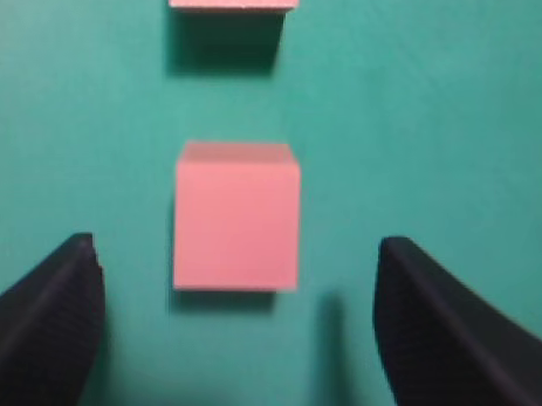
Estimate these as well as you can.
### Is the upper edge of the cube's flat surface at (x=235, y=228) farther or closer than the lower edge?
Closer.

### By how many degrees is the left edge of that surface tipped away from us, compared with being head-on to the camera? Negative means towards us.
0

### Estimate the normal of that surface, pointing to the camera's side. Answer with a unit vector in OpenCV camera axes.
x=0.06, y=0.26, z=-0.96

